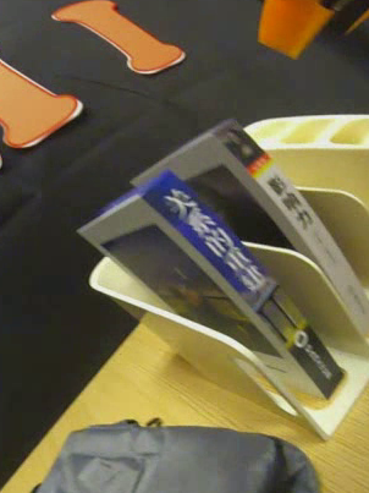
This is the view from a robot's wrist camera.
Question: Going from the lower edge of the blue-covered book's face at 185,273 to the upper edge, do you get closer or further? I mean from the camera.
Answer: closer

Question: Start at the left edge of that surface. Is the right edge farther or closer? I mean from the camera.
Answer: closer

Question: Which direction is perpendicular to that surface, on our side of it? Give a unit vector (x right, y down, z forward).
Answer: x=-0.64, y=0.64, z=-0.43

